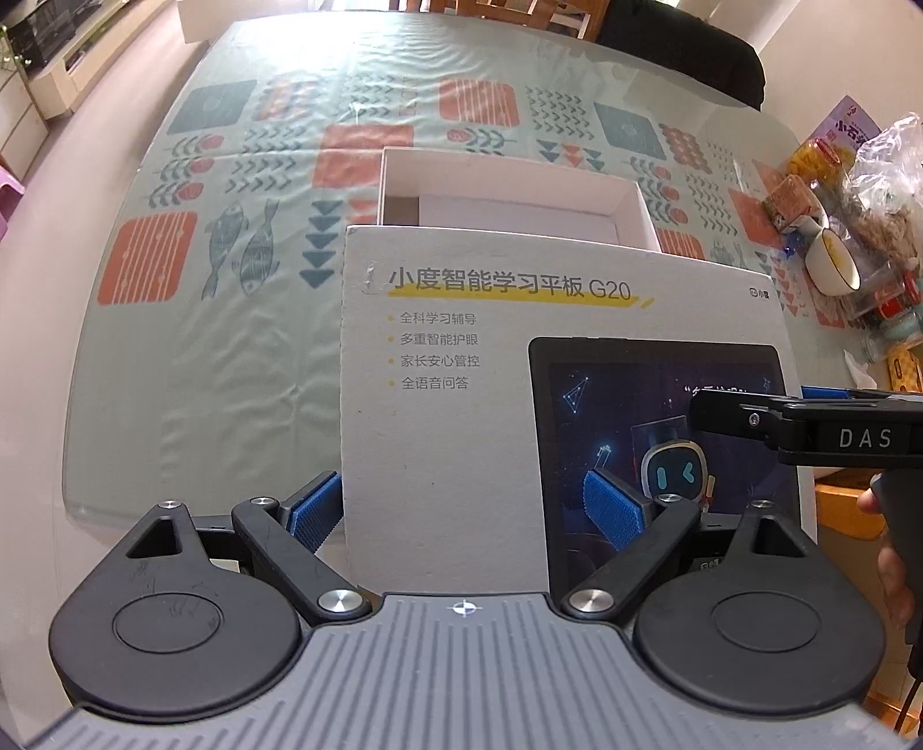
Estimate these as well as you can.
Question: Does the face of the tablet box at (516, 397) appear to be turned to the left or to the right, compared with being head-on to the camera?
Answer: to the right

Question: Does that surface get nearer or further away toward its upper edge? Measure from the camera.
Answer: further away

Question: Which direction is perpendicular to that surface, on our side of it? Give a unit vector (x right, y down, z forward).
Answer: [0.19, -0.24, -0.95]

